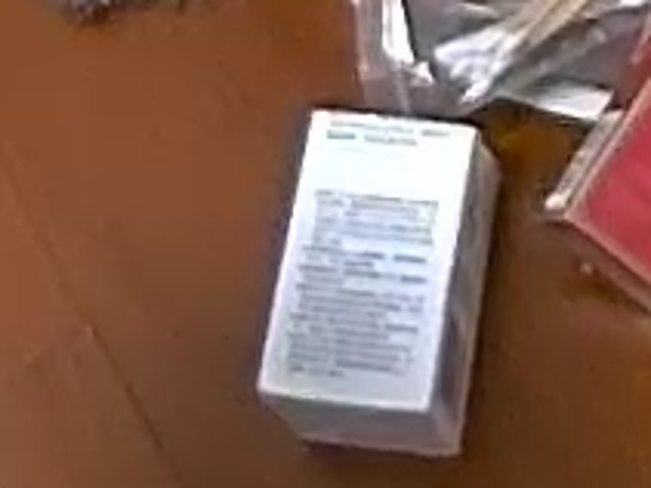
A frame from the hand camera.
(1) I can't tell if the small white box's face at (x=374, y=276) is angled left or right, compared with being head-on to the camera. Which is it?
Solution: left
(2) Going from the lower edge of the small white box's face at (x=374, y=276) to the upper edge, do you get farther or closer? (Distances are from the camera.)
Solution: farther
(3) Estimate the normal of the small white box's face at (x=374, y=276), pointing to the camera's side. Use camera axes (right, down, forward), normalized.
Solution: [-0.19, -0.35, -0.92]
